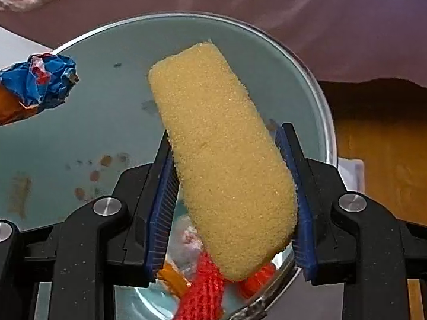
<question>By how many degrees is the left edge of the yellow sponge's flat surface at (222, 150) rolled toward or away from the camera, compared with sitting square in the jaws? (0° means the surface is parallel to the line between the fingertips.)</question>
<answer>13 degrees away</answer>
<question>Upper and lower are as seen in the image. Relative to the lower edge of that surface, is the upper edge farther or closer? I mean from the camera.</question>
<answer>Farther</answer>
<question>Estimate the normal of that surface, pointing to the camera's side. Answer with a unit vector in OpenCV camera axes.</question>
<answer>[-0.25, -0.57, -0.78]</answer>
